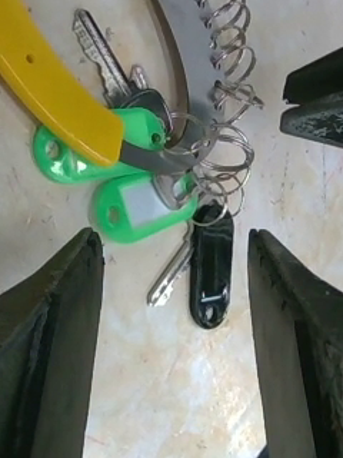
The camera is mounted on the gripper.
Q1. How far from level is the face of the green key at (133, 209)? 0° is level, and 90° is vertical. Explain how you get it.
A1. Normal (right, down, forward): [0.69, 0.00, -0.72]
Up: [0.72, 0.03, -0.70]
Result: 3 degrees

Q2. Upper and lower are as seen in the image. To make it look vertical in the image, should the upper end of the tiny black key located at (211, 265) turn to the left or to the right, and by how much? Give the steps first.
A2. Ends: upper (217, 203); lower (206, 328)
Result: Turn it 5 degrees to the left

